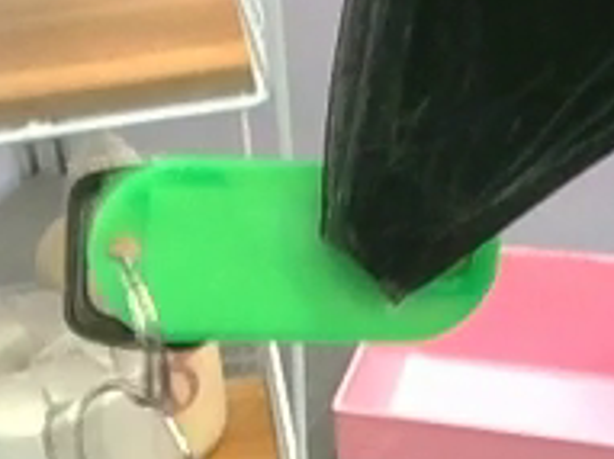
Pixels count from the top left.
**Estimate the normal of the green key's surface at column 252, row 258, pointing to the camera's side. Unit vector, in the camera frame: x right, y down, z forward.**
(0.20, 0.27, -0.94)

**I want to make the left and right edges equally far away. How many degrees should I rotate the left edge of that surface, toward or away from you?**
Turn it away from me by 9°.

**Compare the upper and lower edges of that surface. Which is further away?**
The lower edge.

